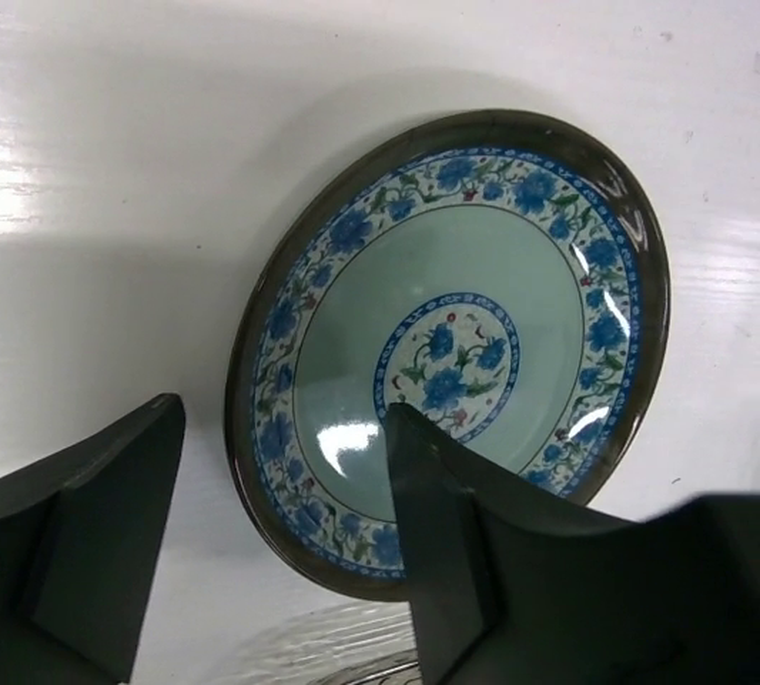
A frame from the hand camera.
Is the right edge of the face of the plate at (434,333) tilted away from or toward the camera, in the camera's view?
away

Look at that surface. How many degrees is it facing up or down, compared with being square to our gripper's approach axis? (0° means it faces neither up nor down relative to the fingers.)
up by 31°

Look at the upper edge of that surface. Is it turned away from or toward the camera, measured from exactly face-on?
toward

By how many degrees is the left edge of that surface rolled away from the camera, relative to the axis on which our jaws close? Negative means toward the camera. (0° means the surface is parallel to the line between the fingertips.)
-21

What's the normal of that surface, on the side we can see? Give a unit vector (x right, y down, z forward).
[0.47, 0.30, -0.83]

